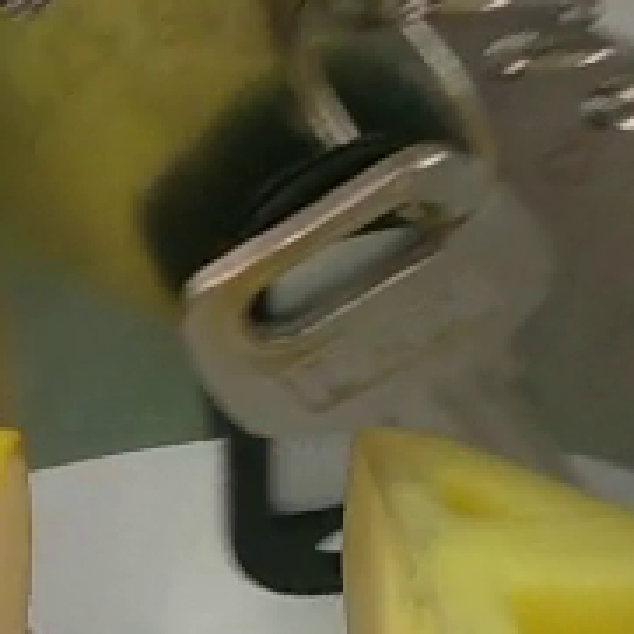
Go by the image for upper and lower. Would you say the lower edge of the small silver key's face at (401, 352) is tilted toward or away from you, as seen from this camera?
away from me
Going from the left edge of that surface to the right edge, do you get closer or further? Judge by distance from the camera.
further
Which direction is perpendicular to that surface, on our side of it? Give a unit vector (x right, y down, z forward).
(0.33, 0.63, -0.70)
